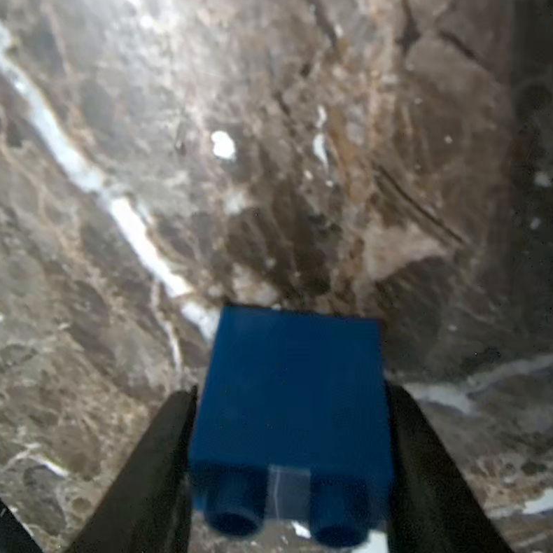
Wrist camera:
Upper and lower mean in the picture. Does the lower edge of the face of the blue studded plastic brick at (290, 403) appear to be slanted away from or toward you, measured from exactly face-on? toward
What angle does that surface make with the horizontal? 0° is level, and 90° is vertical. 85 degrees
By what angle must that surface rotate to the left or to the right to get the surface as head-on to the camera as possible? turn it 3 degrees left
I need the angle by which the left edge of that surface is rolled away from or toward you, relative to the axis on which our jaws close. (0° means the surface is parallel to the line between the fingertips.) 2 degrees toward
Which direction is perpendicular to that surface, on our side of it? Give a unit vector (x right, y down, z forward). [0.03, -0.65, -0.76]
